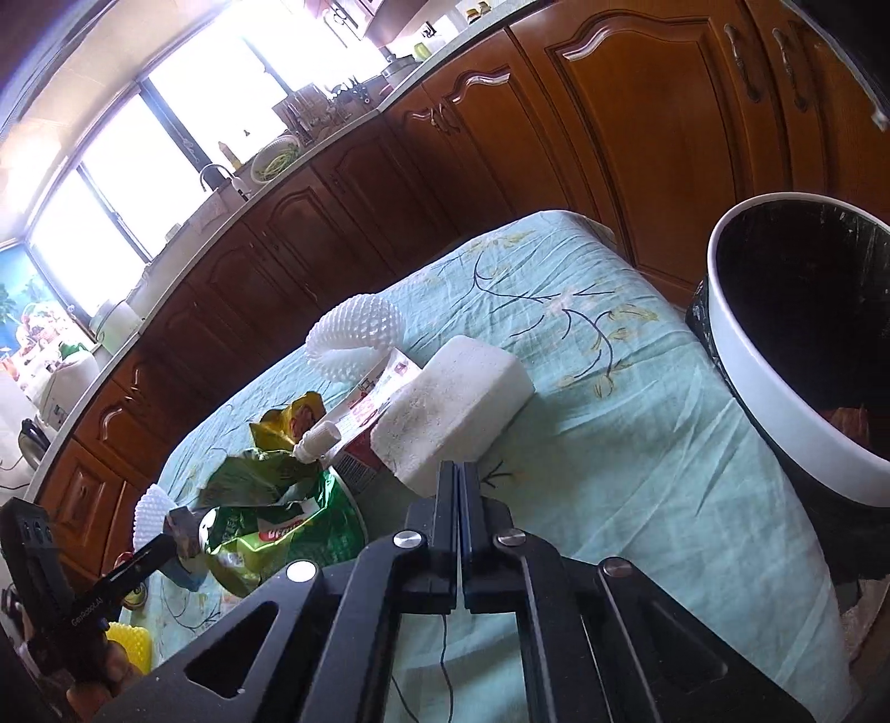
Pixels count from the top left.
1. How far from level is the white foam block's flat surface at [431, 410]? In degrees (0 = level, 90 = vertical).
2 degrees
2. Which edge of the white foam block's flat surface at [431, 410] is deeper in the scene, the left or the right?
the left edge
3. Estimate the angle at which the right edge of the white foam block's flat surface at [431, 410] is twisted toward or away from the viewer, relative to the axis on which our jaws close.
toward the viewer by 32 degrees
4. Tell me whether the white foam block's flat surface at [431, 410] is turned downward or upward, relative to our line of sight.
upward
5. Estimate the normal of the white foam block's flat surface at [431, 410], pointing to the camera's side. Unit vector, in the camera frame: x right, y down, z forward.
x=-0.53, y=-0.64, z=-0.55
